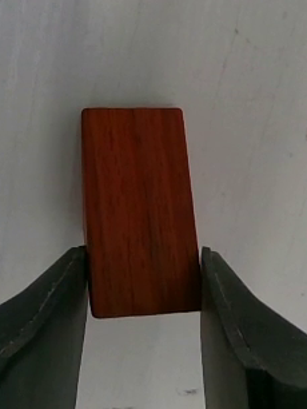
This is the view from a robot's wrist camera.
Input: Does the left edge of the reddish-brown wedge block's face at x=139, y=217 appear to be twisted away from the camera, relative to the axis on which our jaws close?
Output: No
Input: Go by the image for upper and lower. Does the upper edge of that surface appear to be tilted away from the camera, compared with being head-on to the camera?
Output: Yes
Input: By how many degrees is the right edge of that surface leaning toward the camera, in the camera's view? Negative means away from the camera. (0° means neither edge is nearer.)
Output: -8
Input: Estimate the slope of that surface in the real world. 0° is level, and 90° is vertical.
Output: 42°
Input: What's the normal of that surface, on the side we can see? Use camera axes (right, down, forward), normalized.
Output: x=0.15, y=-0.29, z=-0.95
